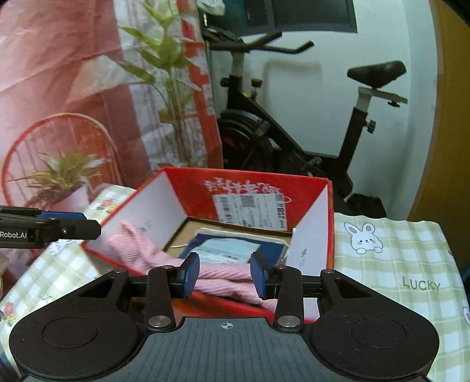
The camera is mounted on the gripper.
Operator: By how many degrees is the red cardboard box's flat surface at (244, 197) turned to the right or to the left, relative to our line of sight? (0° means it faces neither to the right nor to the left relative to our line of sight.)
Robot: To the left by 21 degrees.
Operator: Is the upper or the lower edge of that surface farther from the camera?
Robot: The lower edge.
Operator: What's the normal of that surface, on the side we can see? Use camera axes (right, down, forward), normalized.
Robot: [-0.34, 0.47, -0.82]
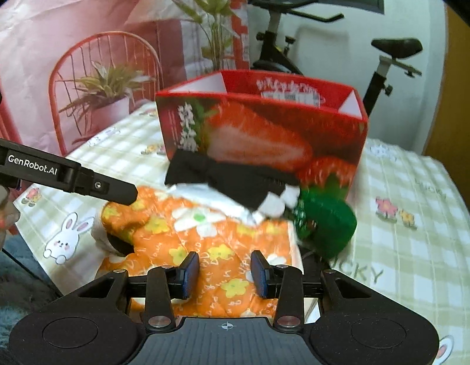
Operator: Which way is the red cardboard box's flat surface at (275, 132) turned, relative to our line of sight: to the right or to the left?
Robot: To the left.
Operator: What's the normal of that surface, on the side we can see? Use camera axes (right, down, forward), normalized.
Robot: [-0.43, 0.56, -0.71]
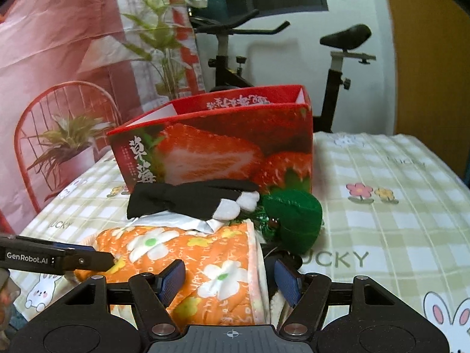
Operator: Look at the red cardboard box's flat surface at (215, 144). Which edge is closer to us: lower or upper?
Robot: The upper edge.
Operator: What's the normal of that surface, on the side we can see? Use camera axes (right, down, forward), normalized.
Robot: [-0.26, 0.49, -0.83]
